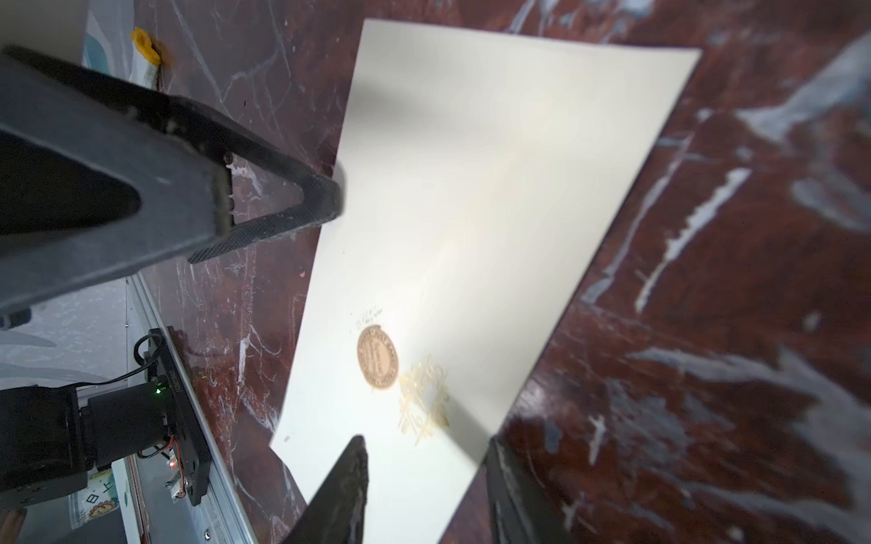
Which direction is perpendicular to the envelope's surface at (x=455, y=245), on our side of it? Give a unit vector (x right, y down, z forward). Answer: [-0.60, 0.06, -0.80]
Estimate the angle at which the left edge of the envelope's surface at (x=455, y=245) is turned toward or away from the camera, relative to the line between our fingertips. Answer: 39° away from the camera
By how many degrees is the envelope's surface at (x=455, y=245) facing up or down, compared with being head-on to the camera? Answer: 0°
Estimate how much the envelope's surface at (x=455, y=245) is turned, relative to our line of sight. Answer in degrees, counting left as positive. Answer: 33
